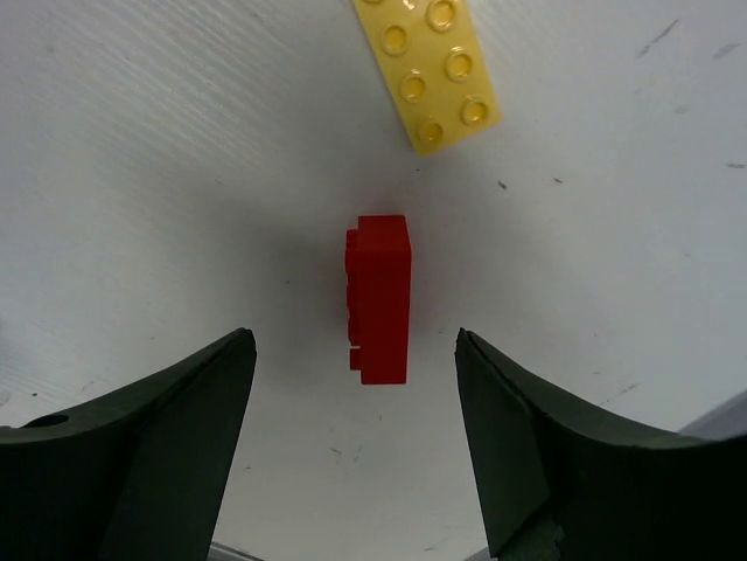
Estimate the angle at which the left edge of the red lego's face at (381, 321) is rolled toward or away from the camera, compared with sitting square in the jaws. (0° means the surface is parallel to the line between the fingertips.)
Toward the camera by 5°

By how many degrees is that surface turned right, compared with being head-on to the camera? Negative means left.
6

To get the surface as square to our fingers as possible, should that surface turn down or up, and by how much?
Turn it down by 17°

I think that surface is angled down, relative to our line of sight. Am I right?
Yes

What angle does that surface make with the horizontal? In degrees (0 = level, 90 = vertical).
3°

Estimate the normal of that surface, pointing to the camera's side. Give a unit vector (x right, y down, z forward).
[0.07, 0.54, -0.84]

